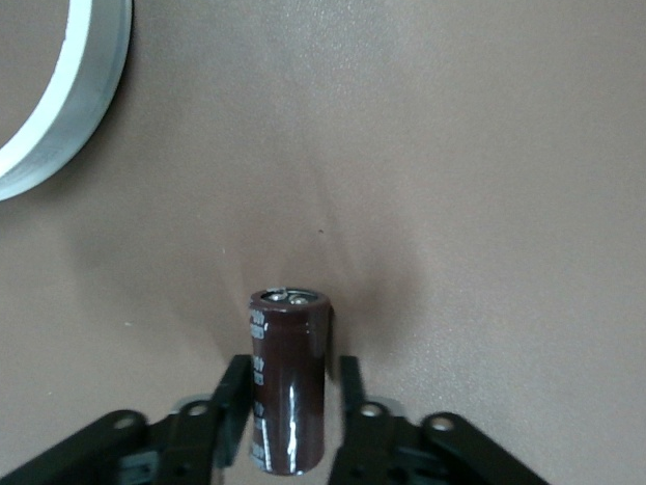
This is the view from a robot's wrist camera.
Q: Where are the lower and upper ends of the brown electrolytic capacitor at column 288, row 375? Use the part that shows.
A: column 288, row 474 and column 288, row 288
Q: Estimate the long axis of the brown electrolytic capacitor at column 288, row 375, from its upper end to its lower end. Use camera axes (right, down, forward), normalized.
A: (-0.01, 0.99, 0.12)
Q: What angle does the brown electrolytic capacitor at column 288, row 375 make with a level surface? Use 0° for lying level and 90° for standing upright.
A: 0 degrees.
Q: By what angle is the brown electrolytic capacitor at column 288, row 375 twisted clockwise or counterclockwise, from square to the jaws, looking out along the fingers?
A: CW by 2 degrees.
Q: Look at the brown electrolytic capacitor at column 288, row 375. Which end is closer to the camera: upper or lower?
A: Upper.
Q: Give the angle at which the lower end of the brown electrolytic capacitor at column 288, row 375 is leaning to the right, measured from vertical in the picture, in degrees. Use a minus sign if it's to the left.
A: 0
